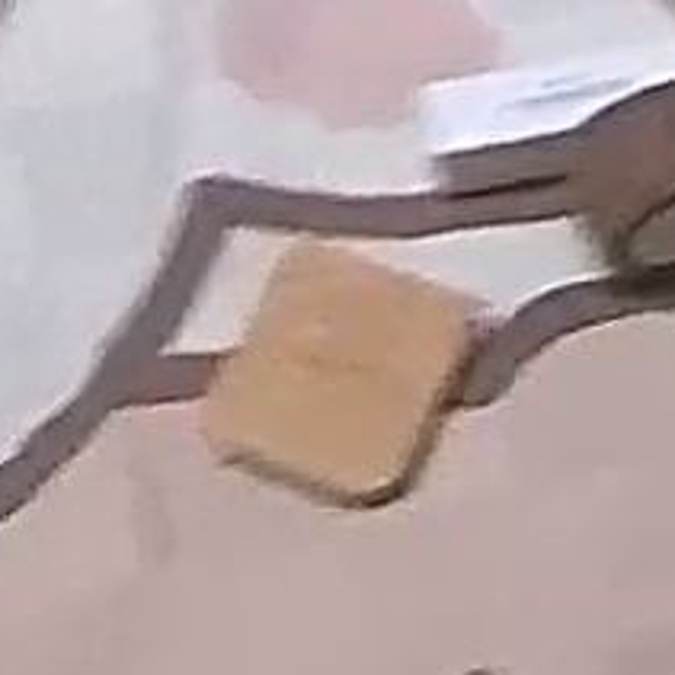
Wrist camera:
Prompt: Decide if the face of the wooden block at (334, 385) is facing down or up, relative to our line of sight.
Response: Up

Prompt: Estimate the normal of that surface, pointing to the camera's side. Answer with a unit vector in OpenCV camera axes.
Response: (-0.04, -0.43, -0.90)

